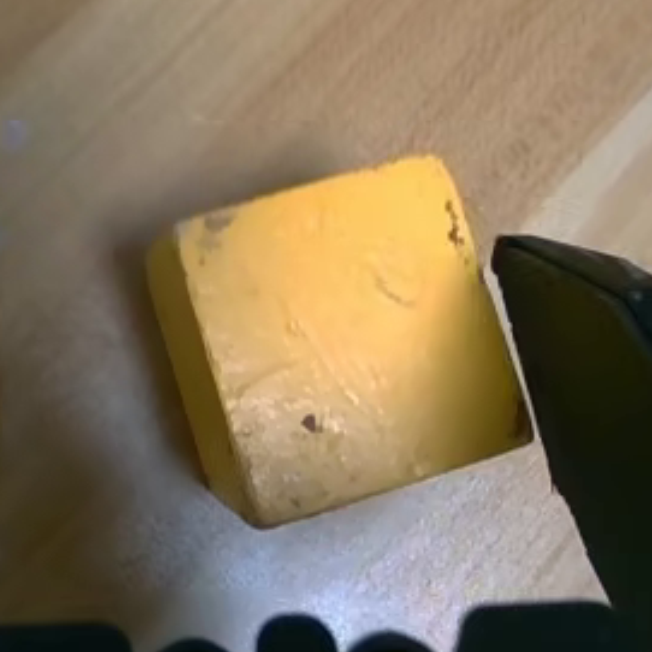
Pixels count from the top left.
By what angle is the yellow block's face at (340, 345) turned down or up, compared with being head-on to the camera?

2° up

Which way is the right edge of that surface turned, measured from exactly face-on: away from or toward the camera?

Away from the camera

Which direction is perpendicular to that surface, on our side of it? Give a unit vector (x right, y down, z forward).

(0.27, -0.06, -0.96)

